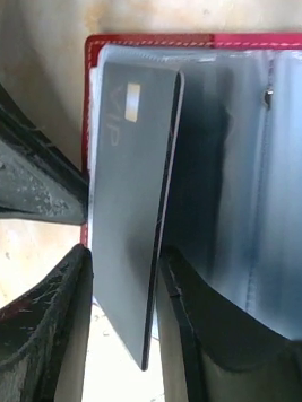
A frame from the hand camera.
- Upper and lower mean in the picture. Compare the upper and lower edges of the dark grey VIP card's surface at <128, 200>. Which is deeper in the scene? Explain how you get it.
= Normal (right, down, forward): [-0.86, 0.08, -0.51]
Result: Lower
